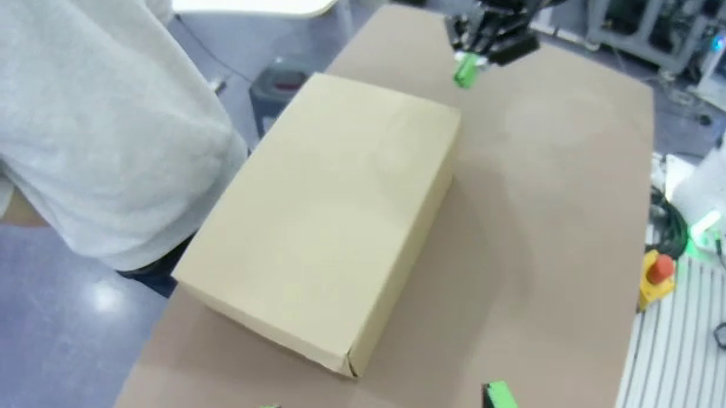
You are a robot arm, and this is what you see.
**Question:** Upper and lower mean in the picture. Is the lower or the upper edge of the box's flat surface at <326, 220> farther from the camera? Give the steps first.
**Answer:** Normal (right, down, forward): x=-0.09, y=-0.55, z=-0.83
Result: the upper edge

